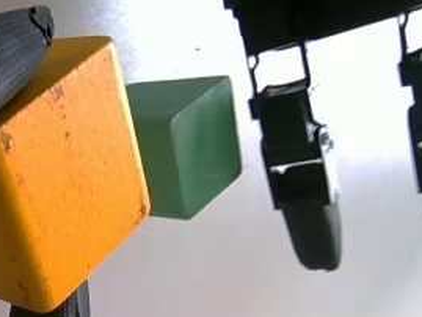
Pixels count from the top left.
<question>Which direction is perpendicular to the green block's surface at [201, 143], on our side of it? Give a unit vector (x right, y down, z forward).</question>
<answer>(0.82, 0.06, -0.56)</answer>
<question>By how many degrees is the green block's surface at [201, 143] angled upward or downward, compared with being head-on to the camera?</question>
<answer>Down by 4 deg</answer>
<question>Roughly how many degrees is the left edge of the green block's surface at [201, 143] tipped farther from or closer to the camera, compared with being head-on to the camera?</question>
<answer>Closer by 55 deg</answer>
